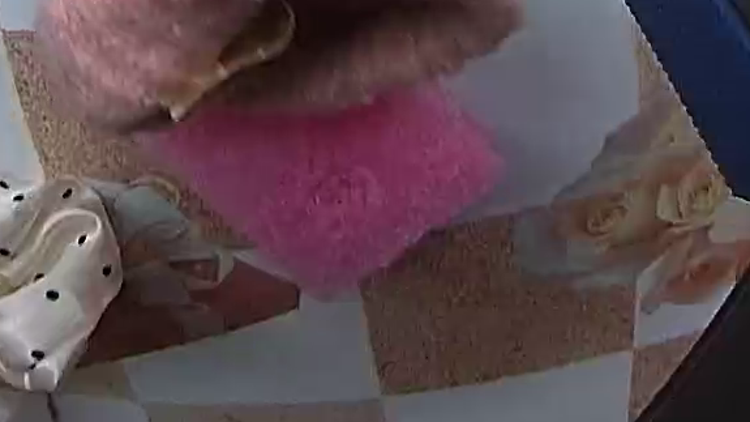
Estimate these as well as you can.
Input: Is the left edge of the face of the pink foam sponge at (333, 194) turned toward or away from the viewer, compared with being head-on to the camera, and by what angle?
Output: 4 degrees toward
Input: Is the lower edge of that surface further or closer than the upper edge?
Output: Further
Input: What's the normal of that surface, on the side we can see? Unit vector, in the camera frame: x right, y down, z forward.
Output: (0.10, 0.58, -0.81)
